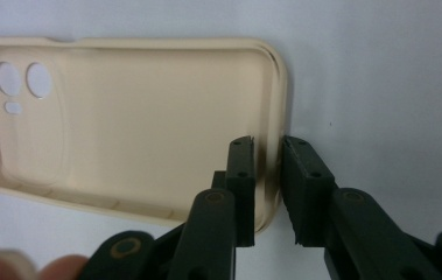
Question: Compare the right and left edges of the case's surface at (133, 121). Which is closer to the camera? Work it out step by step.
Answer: Normal (right, down, forward): x=-0.33, y=0.18, z=-0.93
Result: right

